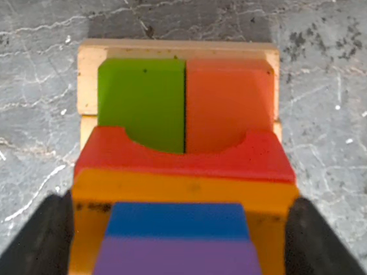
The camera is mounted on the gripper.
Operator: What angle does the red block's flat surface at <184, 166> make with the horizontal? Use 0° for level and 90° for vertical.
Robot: 89°
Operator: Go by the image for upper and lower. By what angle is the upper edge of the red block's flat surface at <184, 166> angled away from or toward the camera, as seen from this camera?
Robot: away by 66°
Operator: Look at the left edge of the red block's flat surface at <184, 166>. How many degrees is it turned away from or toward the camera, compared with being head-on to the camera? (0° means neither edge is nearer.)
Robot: toward by 5°
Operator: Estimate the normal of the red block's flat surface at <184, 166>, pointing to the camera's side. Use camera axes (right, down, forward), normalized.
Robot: x=0.03, y=-0.94, z=-0.35
